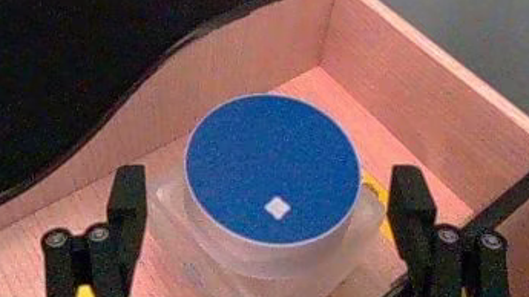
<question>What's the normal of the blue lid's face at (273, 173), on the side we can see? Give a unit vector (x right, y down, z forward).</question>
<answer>[0.01, -0.56, -0.83]</answer>
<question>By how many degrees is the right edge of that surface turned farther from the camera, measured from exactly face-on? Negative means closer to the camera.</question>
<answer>2</answer>
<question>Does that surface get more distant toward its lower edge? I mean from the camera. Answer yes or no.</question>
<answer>no</answer>
